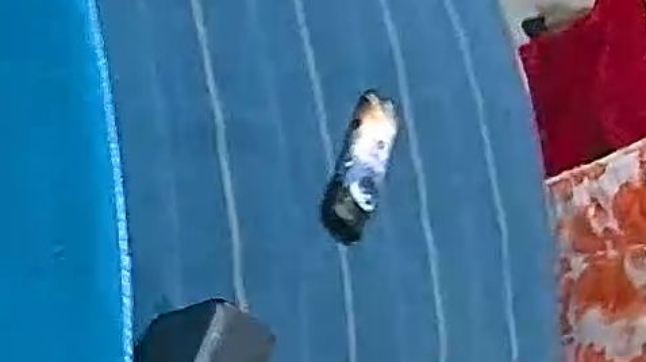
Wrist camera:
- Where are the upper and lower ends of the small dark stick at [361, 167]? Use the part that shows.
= [382, 94] and [336, 240]
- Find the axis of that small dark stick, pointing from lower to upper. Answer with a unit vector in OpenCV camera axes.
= [0.33, -0.78, 0.54]
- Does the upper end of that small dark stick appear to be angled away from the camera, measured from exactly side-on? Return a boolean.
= True
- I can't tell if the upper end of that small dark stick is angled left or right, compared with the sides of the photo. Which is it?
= Right
